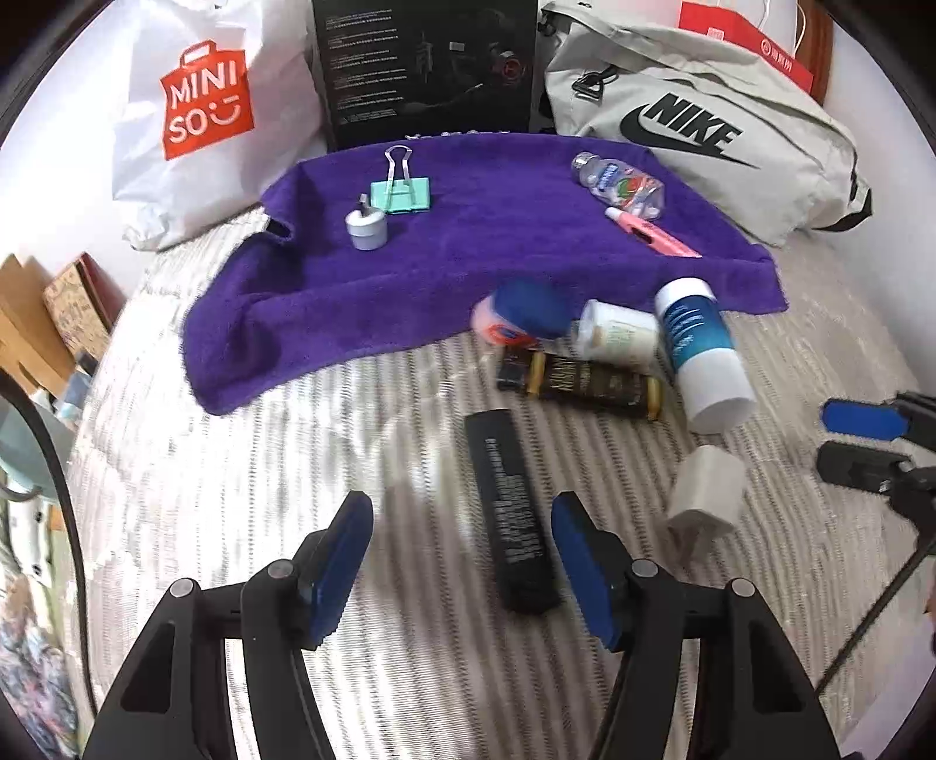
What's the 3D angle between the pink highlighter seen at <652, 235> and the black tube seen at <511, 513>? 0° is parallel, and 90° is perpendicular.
35°
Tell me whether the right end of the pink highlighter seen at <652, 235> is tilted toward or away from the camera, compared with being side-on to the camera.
Toward
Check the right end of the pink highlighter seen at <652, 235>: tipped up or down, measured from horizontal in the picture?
Down
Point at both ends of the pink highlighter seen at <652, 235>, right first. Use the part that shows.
<698, 262> and <605, 211>
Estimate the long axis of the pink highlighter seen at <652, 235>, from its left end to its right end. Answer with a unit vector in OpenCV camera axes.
x=0.68, y=0.57, z=-0.45
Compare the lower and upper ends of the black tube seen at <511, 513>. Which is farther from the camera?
Upper
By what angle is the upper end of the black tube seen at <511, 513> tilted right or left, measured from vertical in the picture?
11° left
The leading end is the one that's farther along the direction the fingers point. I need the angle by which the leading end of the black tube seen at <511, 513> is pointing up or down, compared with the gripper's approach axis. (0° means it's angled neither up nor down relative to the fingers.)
42° up
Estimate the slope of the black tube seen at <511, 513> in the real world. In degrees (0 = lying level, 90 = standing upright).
2°
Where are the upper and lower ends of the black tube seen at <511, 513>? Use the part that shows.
<490, 409> and <531, 617>
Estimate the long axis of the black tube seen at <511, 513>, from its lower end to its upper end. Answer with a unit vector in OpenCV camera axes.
x=-0.15, y=-0.79, z=0.59
